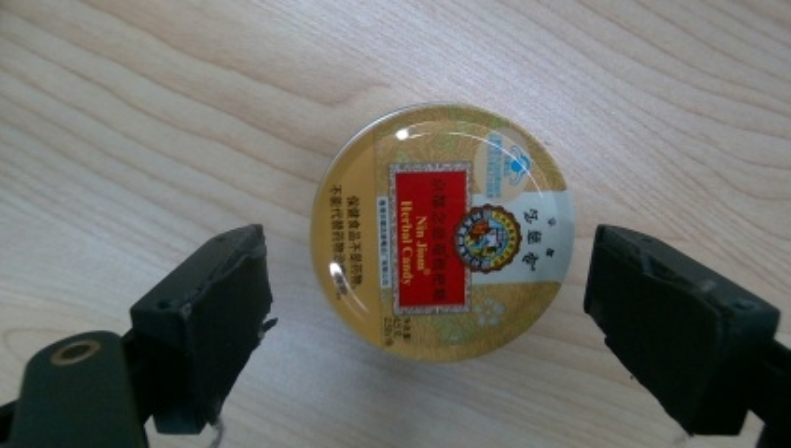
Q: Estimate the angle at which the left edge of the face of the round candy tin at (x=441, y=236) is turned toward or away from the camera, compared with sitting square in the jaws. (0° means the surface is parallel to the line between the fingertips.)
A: 1° toward
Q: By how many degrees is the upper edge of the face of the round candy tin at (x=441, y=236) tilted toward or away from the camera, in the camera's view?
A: 14° toward
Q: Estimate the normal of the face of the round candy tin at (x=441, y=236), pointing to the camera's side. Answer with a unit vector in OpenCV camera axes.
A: [0.03, 0.22, -0.98]
